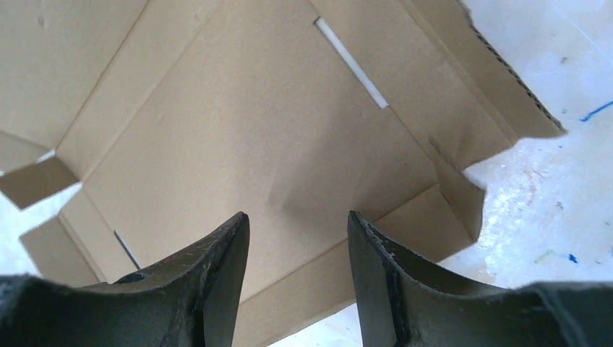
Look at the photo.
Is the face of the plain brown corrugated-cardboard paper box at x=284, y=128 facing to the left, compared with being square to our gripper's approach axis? Yes
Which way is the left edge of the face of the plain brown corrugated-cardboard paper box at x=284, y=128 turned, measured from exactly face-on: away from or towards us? Away from us
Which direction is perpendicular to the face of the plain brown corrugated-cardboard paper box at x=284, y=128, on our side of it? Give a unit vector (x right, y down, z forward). (-0.37, 0.22, -0.90)
